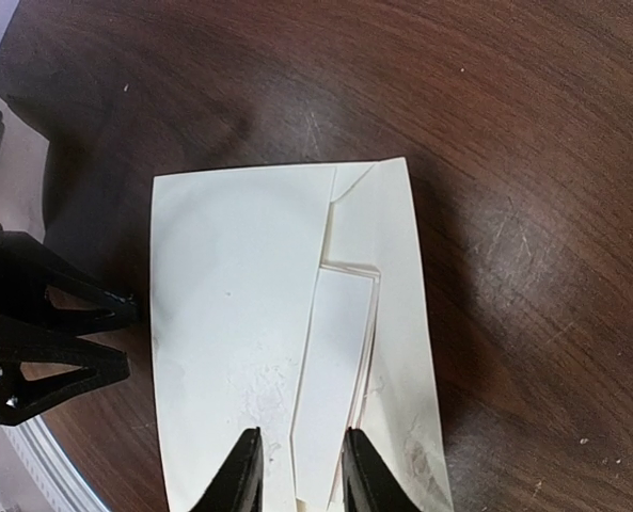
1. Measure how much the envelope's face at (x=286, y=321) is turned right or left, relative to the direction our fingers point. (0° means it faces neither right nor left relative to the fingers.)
26° left
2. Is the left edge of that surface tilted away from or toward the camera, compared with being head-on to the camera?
Away
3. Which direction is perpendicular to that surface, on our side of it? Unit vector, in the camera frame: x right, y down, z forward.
[-0.37, 0.02, -0.93]
